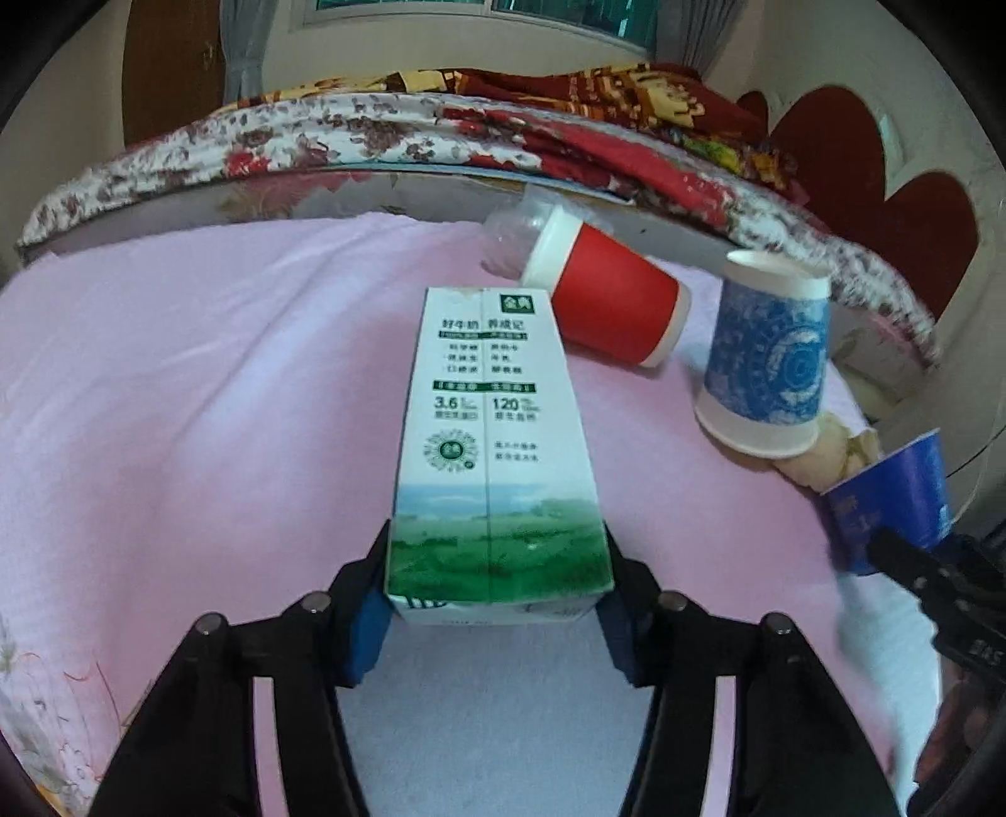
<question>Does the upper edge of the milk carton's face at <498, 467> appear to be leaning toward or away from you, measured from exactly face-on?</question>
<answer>away</answer>
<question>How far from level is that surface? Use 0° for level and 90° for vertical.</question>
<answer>5 deg</answer>
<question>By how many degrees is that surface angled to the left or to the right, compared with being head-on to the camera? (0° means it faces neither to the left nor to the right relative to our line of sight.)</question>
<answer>right by 4 deg</answer>
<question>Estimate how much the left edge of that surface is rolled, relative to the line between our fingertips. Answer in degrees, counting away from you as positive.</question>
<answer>-2</answer>
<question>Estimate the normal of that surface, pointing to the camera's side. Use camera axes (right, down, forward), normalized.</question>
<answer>x=0.07, y=-0.67, z=-0.74</answer>
